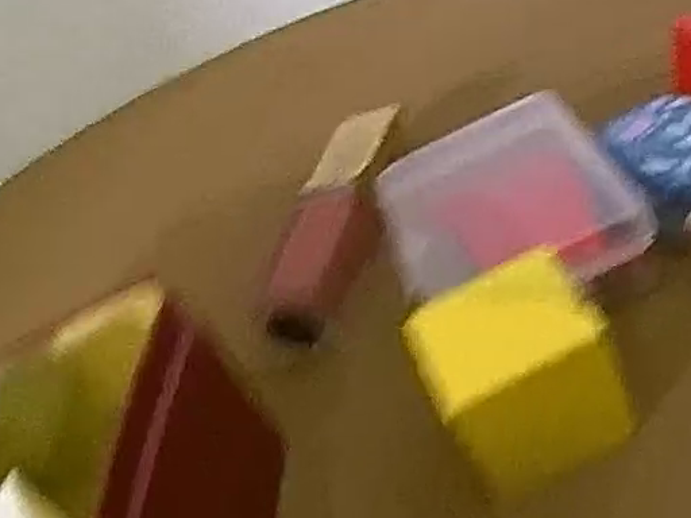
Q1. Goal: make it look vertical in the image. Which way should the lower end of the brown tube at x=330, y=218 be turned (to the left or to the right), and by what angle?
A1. turn it 19 degrees to the right

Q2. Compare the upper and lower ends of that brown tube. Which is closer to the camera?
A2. the lower end

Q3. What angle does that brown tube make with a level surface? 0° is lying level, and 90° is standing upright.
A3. 3 degrees

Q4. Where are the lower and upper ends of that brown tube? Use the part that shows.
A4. x=293, y=342 and x=378, y=98

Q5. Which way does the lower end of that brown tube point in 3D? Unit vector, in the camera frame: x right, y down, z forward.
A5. [-0.19, 0.70, -0.69]

